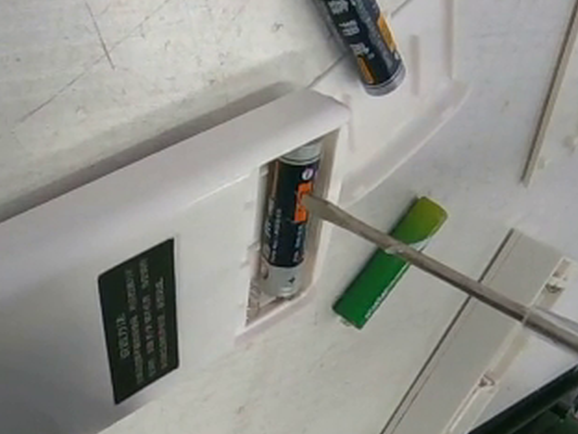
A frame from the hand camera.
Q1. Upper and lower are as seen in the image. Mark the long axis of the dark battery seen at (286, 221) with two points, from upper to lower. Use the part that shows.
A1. (296, 141) and (277, 297)

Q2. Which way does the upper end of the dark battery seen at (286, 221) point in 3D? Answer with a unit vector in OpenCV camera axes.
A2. (0.09, -0.79, -0.61)

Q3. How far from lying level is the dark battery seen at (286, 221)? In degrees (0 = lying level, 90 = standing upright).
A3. 3°

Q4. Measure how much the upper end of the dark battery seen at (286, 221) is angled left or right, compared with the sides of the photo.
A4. 7° right

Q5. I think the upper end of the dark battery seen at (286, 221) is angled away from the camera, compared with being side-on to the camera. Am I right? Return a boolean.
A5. False

